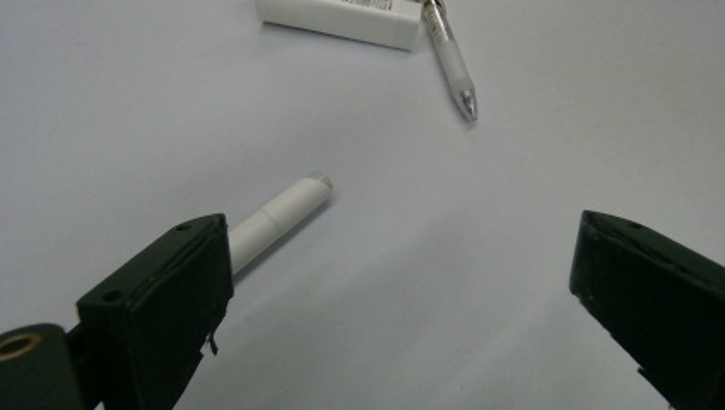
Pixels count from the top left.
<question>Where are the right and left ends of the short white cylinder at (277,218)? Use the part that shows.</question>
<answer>(328,179) and (223,260)</answer>
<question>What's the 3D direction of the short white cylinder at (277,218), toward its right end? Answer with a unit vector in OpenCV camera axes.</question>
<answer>[0.67, -0.58, 0.46]</answer>
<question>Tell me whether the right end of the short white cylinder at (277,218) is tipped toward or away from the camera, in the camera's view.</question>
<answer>away from the camera</answer>
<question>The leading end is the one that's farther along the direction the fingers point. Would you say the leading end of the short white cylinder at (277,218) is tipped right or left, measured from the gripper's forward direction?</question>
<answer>right</answer>
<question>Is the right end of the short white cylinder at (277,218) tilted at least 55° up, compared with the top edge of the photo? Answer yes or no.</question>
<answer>no</answer>
